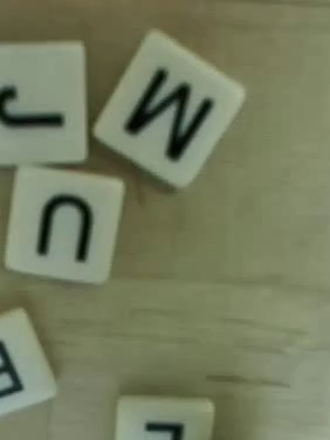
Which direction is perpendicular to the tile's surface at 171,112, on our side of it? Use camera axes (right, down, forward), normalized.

[0.05, 0.23, -0.97]

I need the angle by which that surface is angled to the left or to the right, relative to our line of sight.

3° right

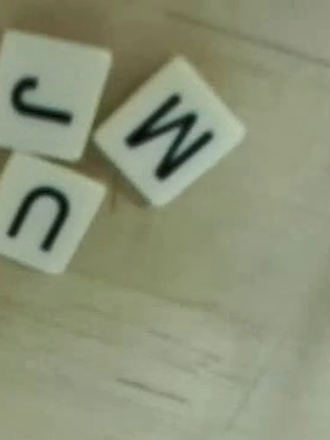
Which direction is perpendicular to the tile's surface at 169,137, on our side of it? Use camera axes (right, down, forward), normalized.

[0.19, 0.30, -0.93]

